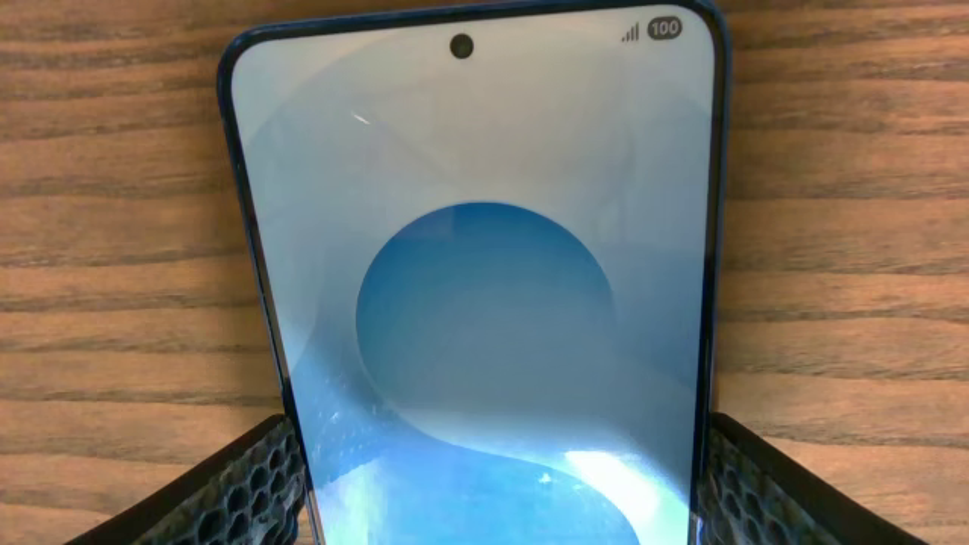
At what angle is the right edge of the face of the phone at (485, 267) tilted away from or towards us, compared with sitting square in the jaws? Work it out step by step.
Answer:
Normal (right, down, forward): (-0.07, 0.30, -0.95)
Line between the fingertips: (1.00, 0.01, -0.01)
Result: 4° towards us
